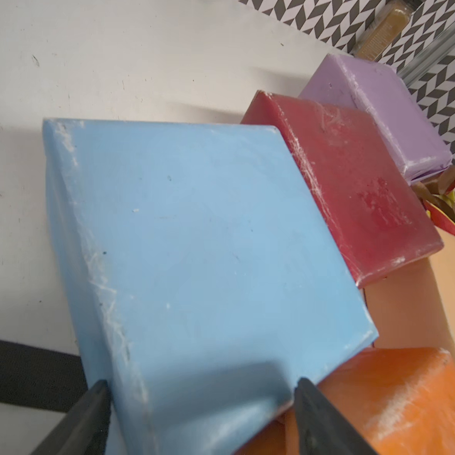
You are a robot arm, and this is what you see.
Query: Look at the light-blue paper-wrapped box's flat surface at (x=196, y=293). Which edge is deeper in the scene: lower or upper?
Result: upper
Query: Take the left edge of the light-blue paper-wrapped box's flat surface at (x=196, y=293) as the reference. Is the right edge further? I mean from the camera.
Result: yep
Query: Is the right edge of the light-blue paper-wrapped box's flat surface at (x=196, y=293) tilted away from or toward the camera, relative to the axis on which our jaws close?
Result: away
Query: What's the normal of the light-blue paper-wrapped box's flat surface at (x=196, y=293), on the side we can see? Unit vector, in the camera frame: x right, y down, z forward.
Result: (0.55, -0.43, -0.72)
